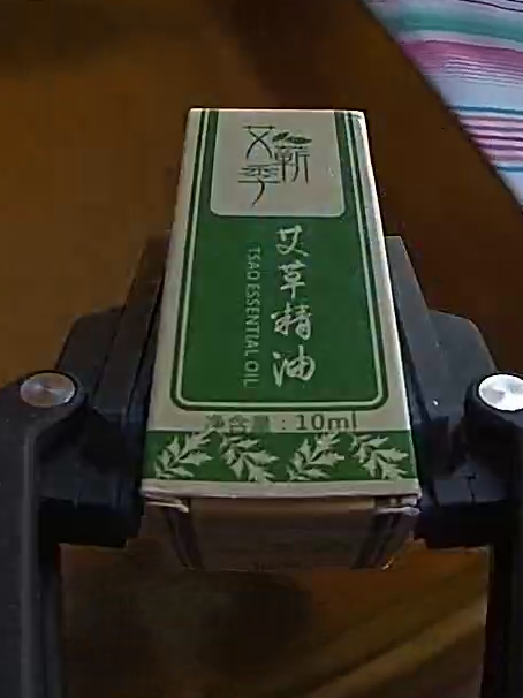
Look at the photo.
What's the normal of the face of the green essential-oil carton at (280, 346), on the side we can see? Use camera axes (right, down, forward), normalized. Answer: [-0.02, -0.55, -0.84]
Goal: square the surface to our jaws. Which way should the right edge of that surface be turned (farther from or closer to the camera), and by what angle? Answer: Turn it 1 degree farther from the camera.
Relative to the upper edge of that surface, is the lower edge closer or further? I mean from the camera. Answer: Closer.
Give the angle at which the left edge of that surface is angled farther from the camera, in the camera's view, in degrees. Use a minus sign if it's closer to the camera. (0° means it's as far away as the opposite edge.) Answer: 0
